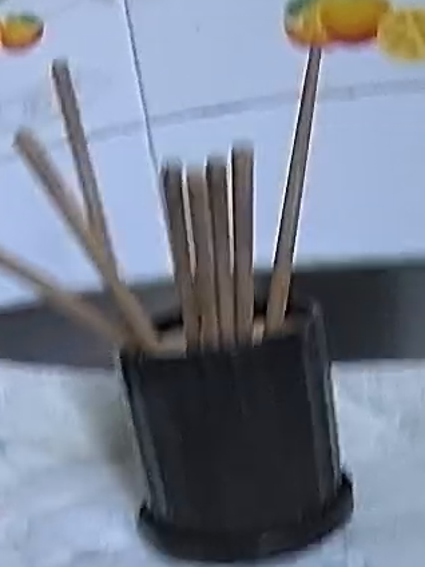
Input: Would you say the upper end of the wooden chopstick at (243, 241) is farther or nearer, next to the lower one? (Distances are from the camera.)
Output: nearer
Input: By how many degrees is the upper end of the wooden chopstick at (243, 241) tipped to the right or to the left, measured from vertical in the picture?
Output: 1° left
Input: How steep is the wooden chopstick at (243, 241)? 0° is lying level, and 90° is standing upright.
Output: 50°
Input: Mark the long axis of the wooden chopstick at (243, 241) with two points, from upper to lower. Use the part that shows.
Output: (241, 142) and (245, 341)
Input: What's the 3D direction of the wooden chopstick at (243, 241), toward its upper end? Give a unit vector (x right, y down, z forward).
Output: x=-0.05, y=-0.64, z=-0.76
